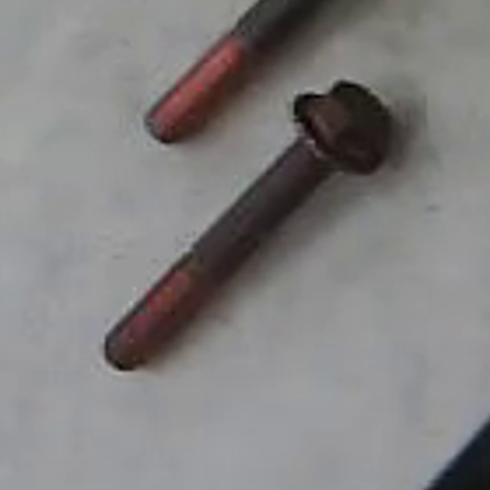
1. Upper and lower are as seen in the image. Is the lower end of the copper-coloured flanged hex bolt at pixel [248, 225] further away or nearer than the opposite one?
Further away.
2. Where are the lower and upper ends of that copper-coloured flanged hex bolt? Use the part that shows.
[113, 365] and [373, 95]
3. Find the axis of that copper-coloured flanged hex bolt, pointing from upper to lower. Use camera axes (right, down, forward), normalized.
[-0.57, 0.63, 0.53]
